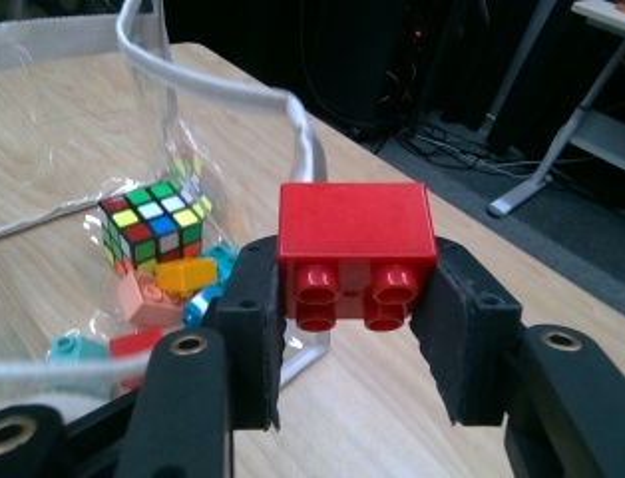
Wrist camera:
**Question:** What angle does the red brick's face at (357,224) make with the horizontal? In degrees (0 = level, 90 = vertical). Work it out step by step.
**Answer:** Normal (right, down, forward): (0.07, -0.56, -0.83)
Up: (0.20, -0.73, -0.66)
Result: 15°

